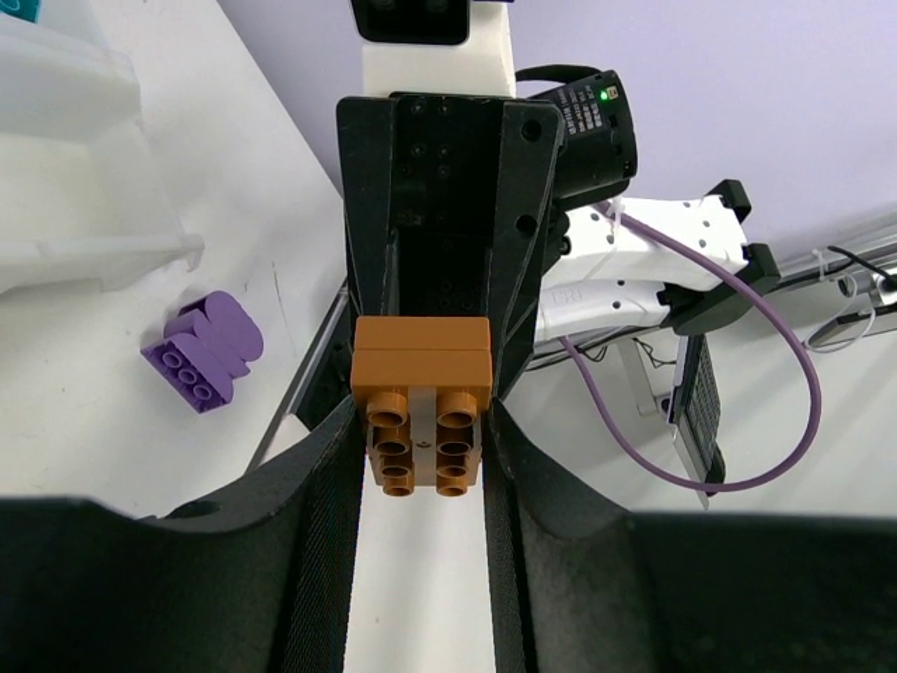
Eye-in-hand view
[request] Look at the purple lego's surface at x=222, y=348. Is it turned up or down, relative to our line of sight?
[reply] Up.
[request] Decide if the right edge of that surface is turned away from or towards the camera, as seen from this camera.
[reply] Away.
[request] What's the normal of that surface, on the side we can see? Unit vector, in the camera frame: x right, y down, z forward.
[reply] x=0.89, y=-0.29, z=-0.35
